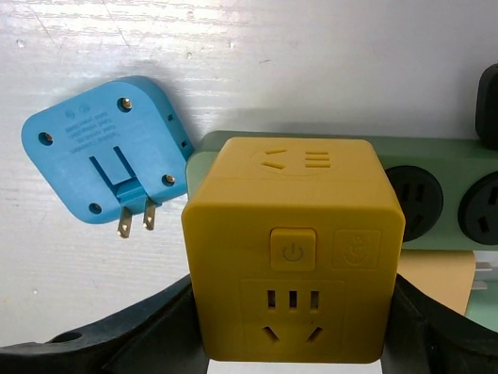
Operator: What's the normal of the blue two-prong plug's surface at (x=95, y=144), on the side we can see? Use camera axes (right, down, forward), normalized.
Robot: x=-0.13, y=0.39, z=-0.91
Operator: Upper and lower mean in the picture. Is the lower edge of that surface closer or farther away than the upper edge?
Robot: farther away
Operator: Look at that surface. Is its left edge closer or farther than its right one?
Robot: farther
